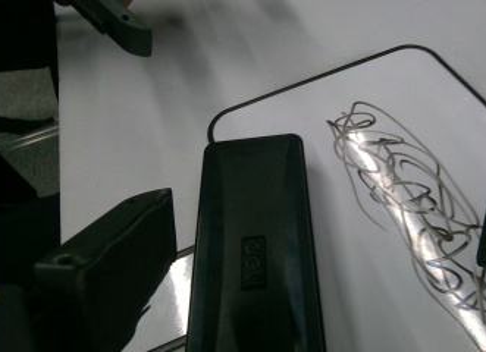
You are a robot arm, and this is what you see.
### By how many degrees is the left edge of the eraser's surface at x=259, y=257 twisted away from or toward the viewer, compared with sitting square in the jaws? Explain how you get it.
Normal (right, down, forward): (-0.23, -0.52, -0.82)
Line between the fingertips: (0.99, 0.01, -0.15)
Result: 6 degrees away

